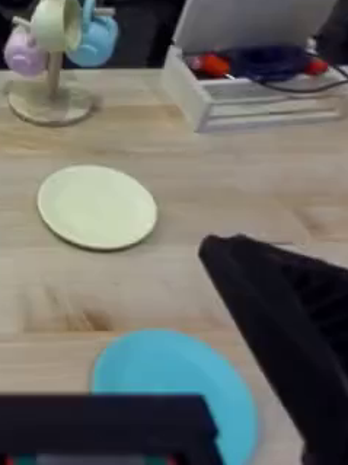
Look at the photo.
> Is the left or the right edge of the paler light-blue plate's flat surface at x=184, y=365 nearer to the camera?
Left.
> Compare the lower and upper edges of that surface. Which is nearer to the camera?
Lower.
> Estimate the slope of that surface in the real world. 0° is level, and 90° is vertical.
2°.
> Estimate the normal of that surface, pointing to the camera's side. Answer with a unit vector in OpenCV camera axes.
(0.24, -0.65, -0.72)
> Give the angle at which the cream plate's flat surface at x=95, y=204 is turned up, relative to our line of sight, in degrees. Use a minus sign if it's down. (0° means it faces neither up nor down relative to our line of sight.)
44
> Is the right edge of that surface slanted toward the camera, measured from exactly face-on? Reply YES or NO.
NO
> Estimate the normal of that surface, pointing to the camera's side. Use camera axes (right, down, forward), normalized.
(0.23, -0.65, -0.72)
